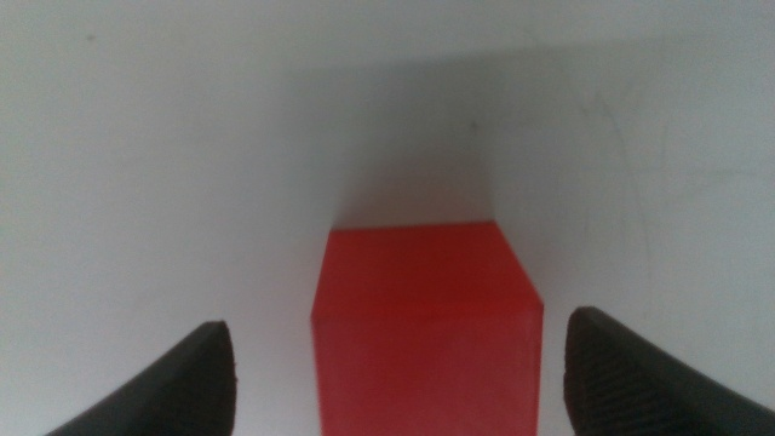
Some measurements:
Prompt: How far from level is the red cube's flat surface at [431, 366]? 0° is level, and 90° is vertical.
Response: 1 degree.

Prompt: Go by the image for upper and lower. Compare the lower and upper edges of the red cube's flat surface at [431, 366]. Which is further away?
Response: The lower edge.

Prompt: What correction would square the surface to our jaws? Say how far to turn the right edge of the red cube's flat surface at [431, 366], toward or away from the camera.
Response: Turn it 2 degrees toward the camera.

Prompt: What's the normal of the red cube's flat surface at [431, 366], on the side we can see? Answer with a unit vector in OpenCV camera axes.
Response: (0.04, 0.27, -0.96)

